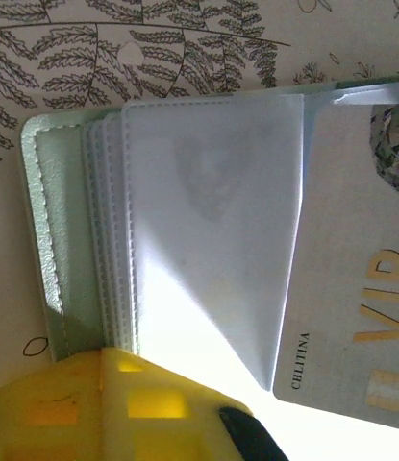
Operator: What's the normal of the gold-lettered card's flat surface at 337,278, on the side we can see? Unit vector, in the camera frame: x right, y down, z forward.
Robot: (-0.29, 0.13, -0.95)
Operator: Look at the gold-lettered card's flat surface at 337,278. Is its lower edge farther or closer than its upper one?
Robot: farther
